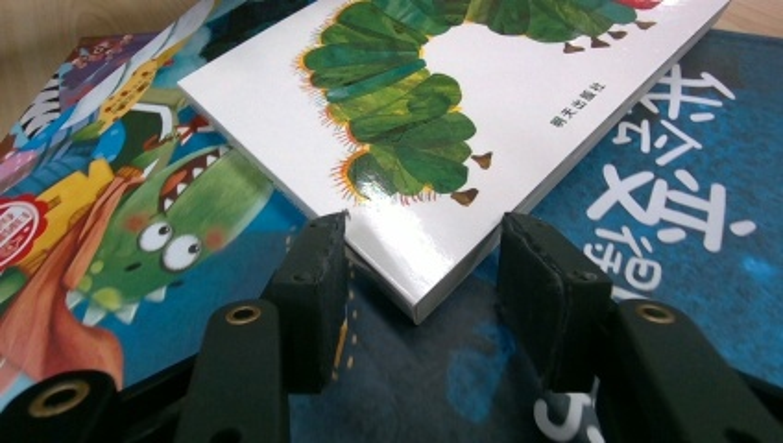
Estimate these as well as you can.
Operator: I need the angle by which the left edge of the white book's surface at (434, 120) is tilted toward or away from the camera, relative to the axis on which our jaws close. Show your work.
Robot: Normal (right, down, forward): x=-0.11, y=-0.54, z=-0.83
Line between the fingertips: x=1.00, y=0.01, z=0.01
Result: Away by 7 degrees.
